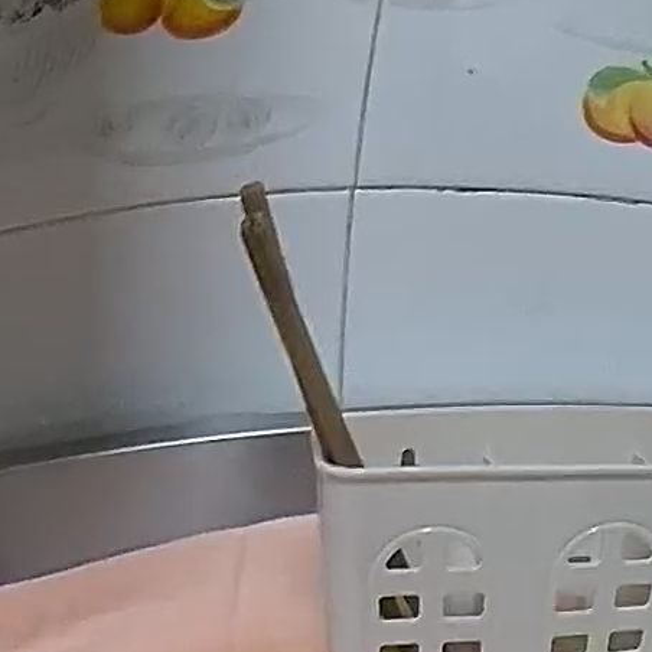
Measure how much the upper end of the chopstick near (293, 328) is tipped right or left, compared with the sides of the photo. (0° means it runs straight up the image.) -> Left by 20 degrees.
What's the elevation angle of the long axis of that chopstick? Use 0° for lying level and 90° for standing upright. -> 65 degrees.
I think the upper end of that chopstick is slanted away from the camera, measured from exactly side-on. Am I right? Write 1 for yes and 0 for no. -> 0
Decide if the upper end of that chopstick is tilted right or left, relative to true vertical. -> Left.
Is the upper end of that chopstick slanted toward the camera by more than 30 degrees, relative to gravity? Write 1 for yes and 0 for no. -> 0
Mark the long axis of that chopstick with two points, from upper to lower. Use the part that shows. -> (244, 185) and (347, 472)
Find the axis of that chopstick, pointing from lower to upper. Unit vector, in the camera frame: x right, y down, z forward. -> [-0.30, -0.83, -0.47]
